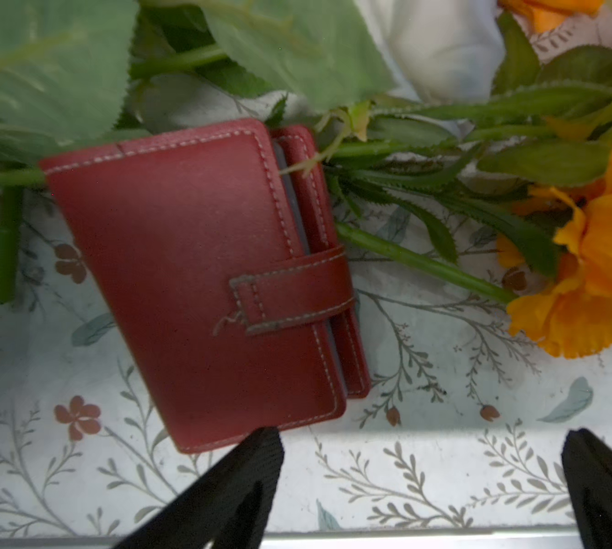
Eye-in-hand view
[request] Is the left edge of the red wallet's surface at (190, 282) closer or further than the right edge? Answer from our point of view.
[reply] further
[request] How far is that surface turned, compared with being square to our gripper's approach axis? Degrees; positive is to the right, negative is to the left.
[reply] 5
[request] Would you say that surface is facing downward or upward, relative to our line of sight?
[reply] down
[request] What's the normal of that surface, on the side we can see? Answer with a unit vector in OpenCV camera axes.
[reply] [-0.28, 0.28, -0.92]
